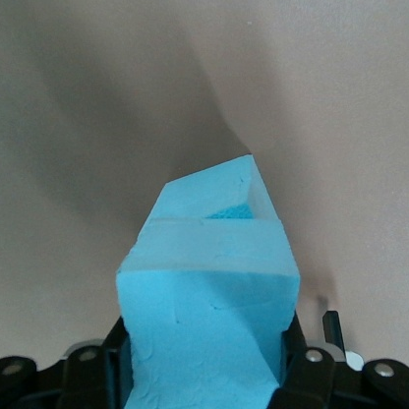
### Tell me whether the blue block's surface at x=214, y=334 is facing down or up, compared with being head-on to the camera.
down

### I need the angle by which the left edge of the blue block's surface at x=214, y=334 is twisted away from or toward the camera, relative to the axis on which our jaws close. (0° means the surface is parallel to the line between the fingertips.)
2 degrees toward the camera

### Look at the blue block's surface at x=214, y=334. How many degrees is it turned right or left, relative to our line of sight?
1 degree left

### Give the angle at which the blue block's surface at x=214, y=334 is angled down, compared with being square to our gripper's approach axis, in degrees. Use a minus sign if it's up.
6

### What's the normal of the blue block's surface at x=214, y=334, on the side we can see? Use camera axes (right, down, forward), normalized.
x=-0.04, y=0.26, z=-0.96

